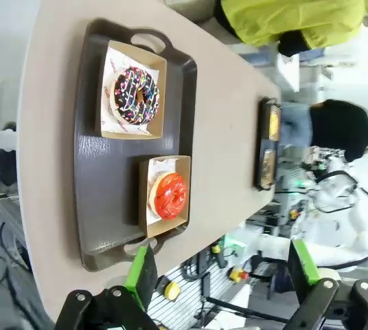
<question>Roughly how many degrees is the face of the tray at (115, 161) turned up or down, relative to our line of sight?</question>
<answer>down by 5°</answer>
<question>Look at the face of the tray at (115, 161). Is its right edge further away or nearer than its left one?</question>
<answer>further away</answer>
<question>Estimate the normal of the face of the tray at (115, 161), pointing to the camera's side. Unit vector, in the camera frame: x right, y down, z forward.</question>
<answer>(0.80, 0.09, -0.60)</answer>
